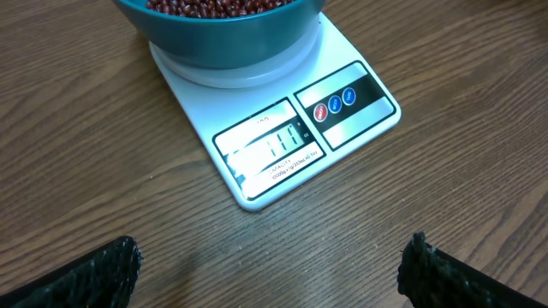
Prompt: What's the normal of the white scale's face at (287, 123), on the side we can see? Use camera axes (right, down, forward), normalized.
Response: [0.08, -0.28, -0.96]

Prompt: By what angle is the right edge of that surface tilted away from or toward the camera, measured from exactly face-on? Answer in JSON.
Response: {"direction": "away", "degrees": 8}

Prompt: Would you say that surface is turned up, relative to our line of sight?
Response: yes

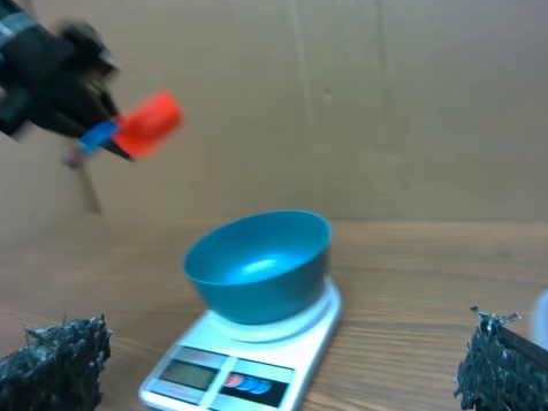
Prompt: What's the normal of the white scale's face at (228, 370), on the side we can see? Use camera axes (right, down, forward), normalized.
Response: [-0.25, -0.87, -0.42]

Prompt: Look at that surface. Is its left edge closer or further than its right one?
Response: further

